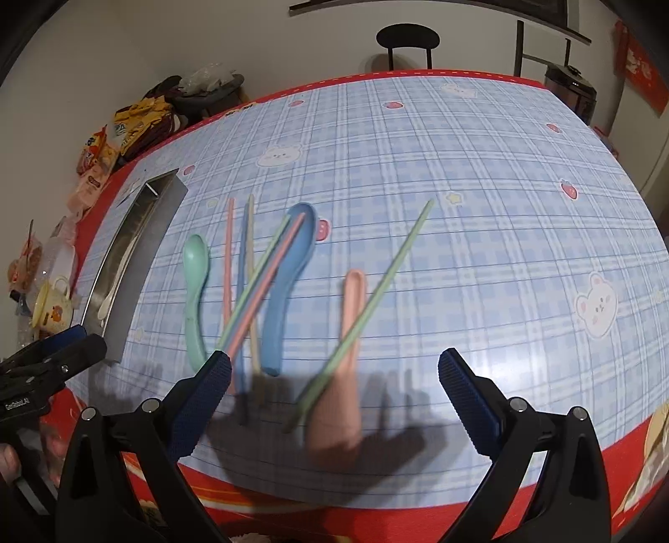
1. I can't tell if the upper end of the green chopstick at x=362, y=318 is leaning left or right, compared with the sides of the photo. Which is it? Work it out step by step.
Ends: upper x=433, y=199; lower x=284, y=432
Result: right
